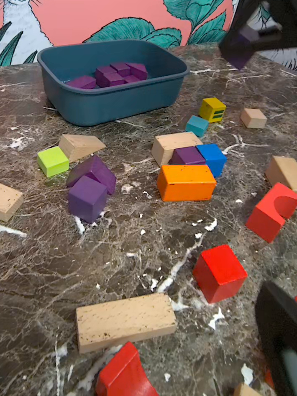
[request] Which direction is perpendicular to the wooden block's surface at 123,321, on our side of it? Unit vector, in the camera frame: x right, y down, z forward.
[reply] x=0.18, y=-0.67, z=-0.72
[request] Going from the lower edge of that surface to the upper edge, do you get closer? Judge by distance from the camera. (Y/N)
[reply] N
